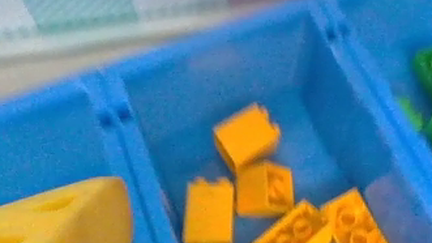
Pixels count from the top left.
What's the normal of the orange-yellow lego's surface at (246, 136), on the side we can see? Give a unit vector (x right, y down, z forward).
x=-0.01, y=-0.35, z=-0.94

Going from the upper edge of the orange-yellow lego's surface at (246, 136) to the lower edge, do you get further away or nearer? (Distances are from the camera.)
nearer

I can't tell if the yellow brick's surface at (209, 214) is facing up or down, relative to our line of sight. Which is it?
up

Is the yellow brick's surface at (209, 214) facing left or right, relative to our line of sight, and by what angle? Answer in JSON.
{"direction": "left", "degrees": 3}

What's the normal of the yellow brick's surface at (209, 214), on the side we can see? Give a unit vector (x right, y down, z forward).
x=-0.04, y=-0.38, z=-0.92

